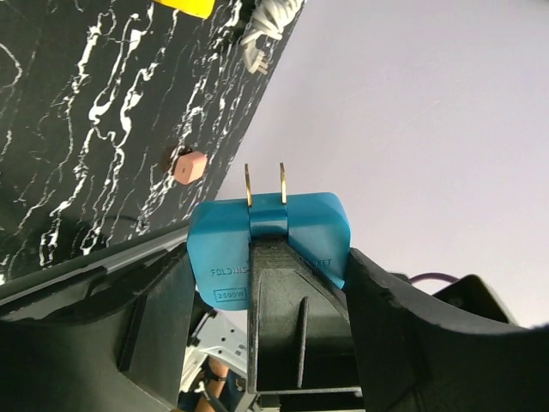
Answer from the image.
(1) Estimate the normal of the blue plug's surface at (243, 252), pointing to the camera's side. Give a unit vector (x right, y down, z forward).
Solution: x=0.02, y=0.50, z=-0.86
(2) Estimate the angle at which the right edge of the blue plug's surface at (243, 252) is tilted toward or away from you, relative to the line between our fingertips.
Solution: Away by 2°
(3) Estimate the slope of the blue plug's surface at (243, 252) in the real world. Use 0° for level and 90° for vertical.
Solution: 68°
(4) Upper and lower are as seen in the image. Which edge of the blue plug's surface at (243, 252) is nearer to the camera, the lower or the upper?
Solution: Upper
